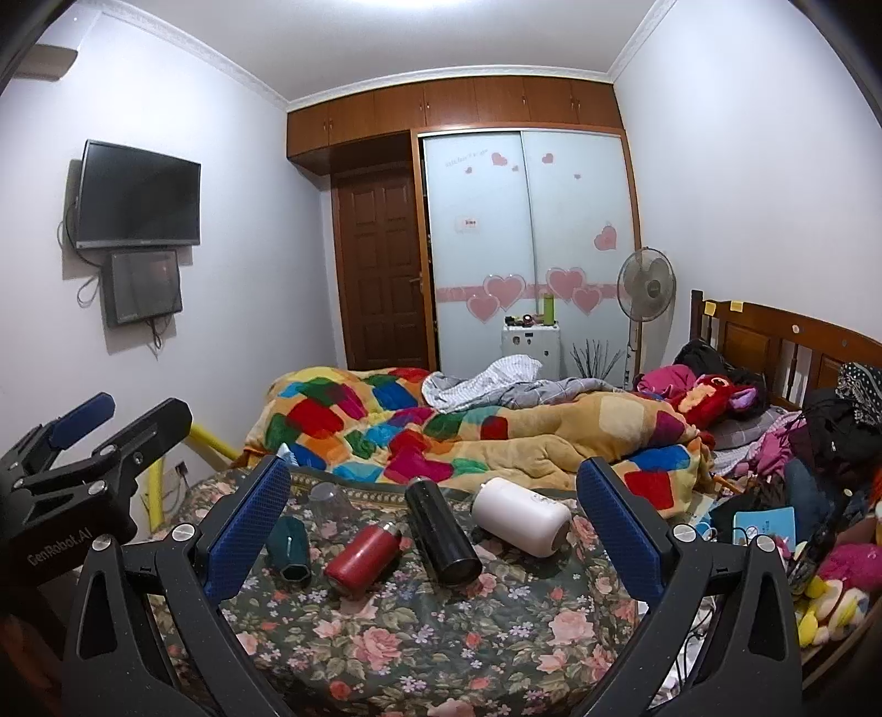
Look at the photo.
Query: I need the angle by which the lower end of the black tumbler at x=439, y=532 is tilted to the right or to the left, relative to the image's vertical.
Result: To the right by 25°
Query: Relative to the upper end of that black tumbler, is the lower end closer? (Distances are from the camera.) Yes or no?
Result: Yes
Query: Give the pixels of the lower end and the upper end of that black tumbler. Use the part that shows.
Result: x=464, y=585 and x=415, y=478
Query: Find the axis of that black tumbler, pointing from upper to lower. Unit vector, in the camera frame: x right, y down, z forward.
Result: (0.31, 0.28, -0.91)
